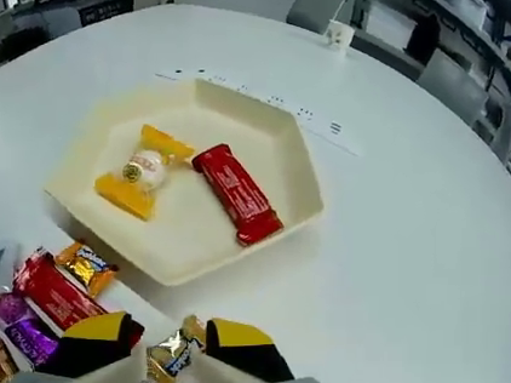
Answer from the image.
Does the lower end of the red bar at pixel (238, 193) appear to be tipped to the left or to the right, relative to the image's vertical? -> to the right
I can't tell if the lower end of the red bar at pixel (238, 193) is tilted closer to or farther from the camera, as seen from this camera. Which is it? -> closer to the camera
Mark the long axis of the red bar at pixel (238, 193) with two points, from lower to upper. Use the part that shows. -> (266, 239) and (207, 147)
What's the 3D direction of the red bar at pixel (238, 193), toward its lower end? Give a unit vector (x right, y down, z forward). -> x=0.52, y=0.77, z=-0.38
